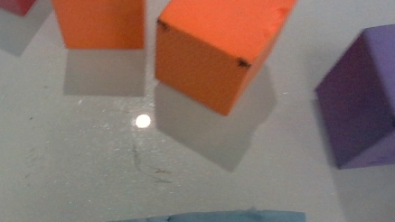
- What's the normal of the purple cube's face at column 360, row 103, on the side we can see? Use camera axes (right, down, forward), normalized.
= x=-0.97, y=0.13, z=-0.19
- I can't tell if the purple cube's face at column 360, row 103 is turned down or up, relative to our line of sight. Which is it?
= down
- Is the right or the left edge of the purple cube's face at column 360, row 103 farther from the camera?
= left
